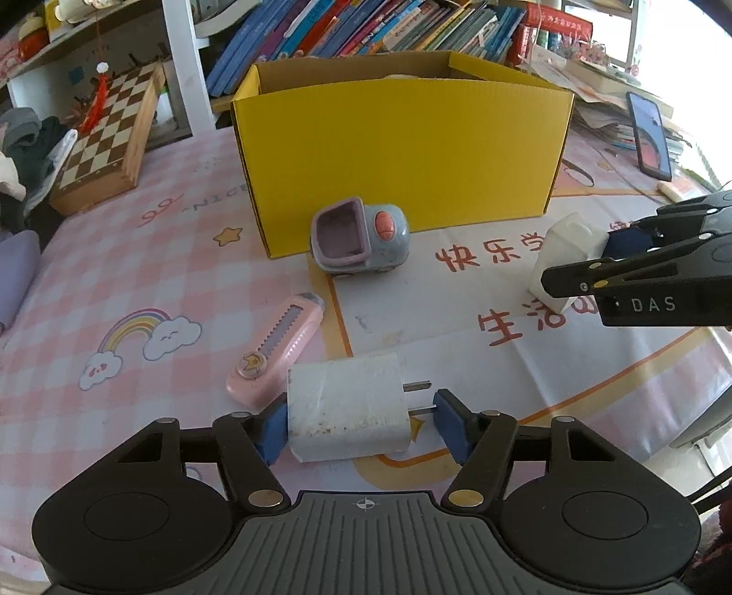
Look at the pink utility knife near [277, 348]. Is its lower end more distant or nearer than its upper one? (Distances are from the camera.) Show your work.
Ends: lower [241, 403]; upper [313, 292]
Axis, upper to lower (right, down, forward): (-0.37, 0.68, -0.63)
Result: nearer
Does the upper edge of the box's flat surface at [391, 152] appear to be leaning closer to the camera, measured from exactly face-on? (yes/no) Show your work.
Normal (right, down, forward): (0.24, 0.72, -0.65)
Result: yes
